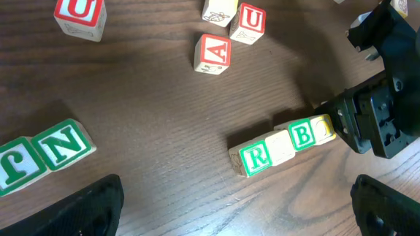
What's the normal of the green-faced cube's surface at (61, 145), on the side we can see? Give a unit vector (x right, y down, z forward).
[0.28, -0.11, -0.95]

